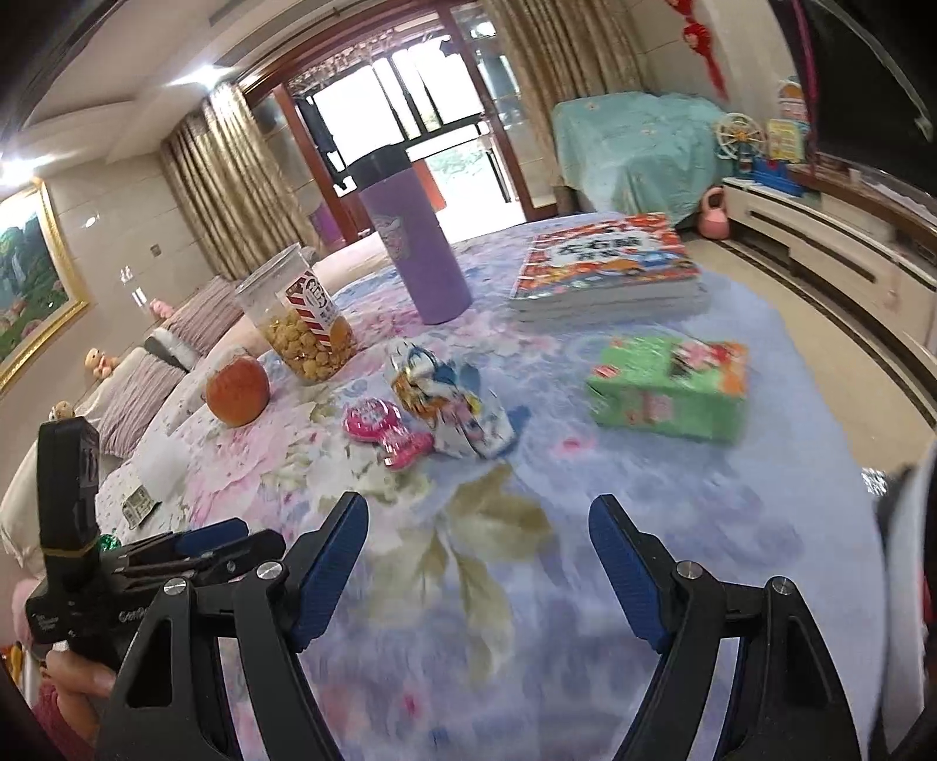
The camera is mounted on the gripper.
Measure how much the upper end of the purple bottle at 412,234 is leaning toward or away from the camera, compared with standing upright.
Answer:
away from the camera by 3 deg
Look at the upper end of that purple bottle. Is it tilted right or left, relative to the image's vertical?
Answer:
left
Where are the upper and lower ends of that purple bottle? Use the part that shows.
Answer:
372,151 and 452,318
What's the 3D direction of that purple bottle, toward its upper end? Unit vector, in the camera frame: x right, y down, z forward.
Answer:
[-0.38, -0.78, -0.50]
